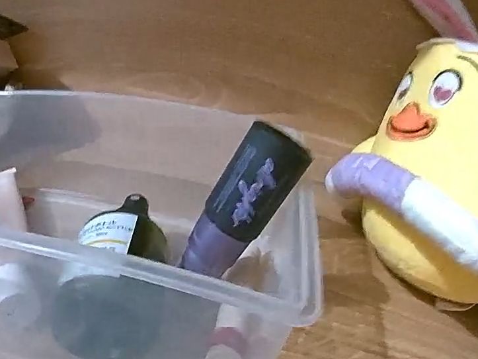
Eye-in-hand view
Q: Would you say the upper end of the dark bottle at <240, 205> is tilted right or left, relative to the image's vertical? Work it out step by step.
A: Ends: upper <288, 135>; lower <192, 275>
Result: right
